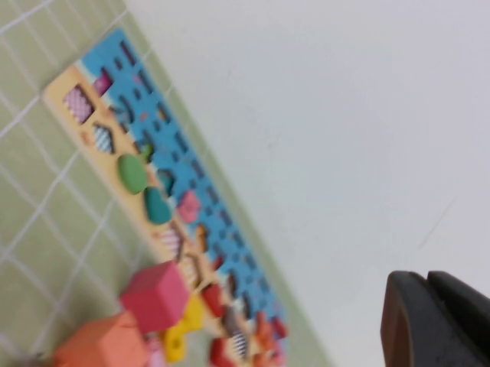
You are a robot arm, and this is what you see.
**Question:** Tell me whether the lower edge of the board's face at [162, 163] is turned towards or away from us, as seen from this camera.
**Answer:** towards

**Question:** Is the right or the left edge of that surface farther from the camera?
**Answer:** right

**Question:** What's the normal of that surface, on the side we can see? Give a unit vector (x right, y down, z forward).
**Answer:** [0.90, -0.32, -0.29]

